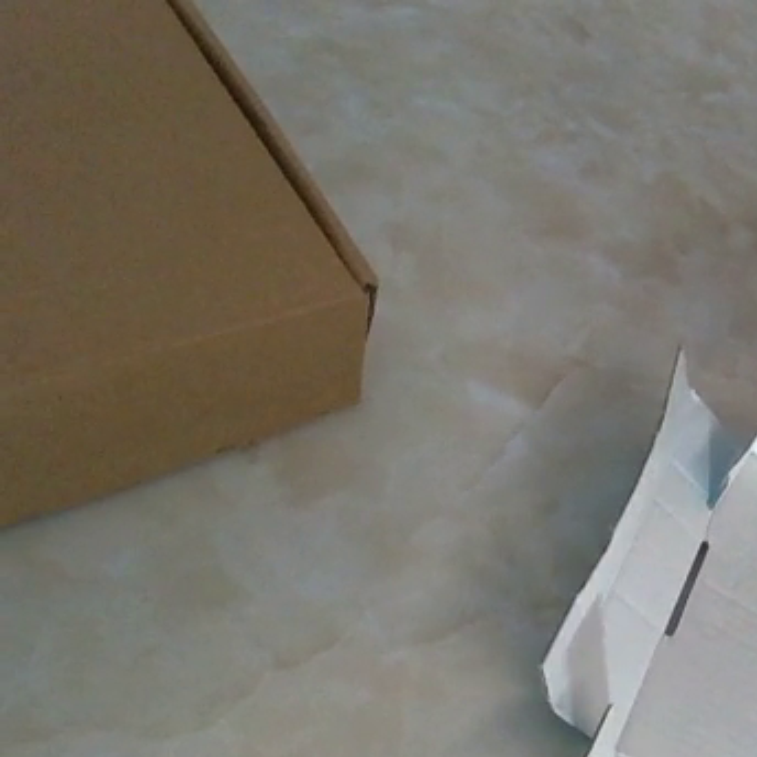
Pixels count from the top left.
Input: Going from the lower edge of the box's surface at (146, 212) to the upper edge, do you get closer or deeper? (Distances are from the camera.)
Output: Deeper
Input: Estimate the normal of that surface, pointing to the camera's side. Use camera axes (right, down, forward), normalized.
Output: (0.16, -0.56, -0.81)
